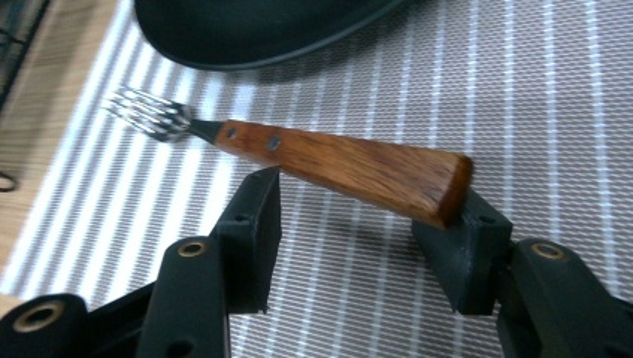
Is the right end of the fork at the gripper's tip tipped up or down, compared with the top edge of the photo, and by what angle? down by 15°
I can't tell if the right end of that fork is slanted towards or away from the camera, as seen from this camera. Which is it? towards the camera
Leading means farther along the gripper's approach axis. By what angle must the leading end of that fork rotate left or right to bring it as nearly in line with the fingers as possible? turn it right by 47°
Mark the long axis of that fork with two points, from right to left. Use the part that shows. 465,197 and 108,102
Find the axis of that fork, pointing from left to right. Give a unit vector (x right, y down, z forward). [0.73, 0.24, -0.63]
